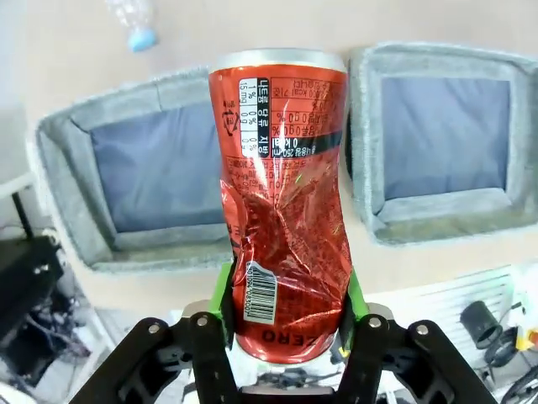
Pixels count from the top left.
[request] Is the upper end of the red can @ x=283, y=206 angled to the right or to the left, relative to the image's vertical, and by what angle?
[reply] left by 3°
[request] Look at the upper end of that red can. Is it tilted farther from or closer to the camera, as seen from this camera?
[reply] closer
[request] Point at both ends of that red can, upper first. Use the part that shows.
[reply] x=274, y=49 and x=291, y=363
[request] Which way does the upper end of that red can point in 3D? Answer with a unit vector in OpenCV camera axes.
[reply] (-0.07, -0.95, -0.31)
